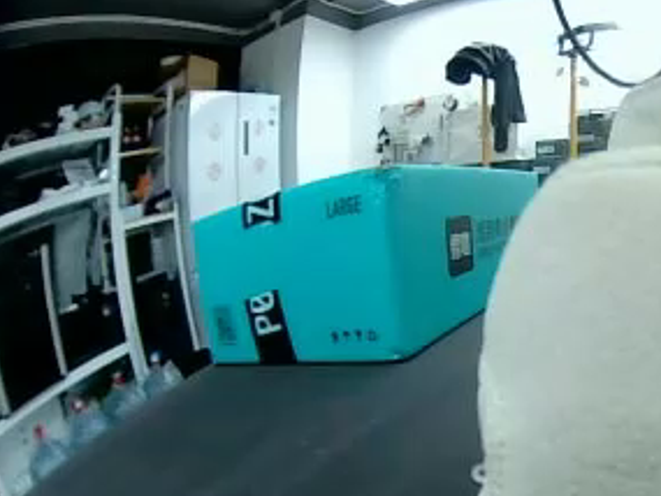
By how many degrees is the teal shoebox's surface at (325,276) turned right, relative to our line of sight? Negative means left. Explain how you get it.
Normal (right, down, forward): [-0.63, 0.15, -0.76]
Result: -40
